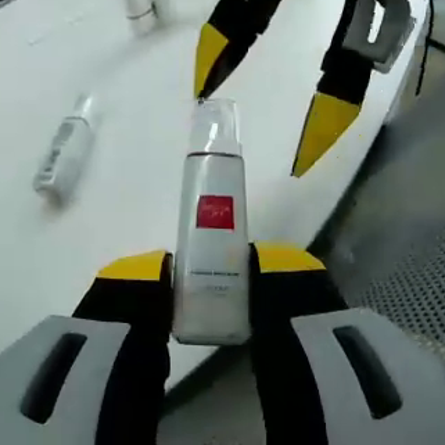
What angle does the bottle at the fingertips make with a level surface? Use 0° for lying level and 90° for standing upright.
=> 2°
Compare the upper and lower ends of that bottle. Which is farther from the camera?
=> upper
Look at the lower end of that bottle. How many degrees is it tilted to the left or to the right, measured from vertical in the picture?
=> 2° left
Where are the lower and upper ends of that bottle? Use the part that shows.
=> (207, 344) and (216, 100)
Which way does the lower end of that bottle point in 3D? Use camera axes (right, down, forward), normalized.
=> x=-0.01, y=0.90, z=-0.43
